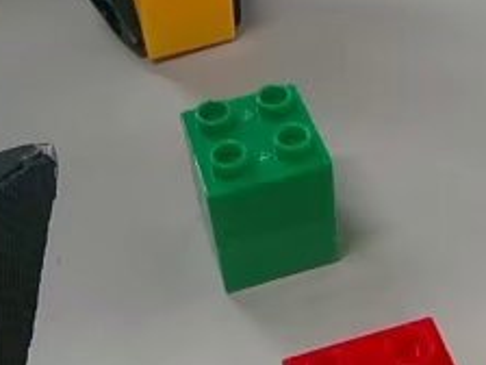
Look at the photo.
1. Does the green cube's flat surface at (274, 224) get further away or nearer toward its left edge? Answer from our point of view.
nearer
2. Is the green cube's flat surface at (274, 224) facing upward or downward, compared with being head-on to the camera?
down
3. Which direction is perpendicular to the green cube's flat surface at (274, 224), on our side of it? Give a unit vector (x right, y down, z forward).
[0.25, 0.70, -0.67]
